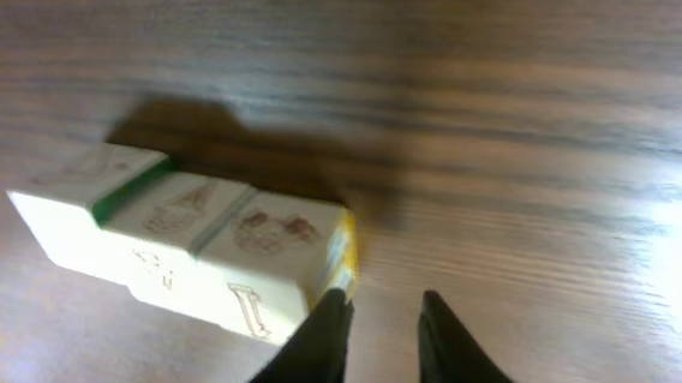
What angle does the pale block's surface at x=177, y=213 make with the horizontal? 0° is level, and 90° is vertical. 87°
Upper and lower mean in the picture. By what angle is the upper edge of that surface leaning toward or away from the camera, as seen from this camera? 53° away
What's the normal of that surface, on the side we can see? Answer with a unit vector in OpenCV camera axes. [-0.05, -0.79, -0.61]
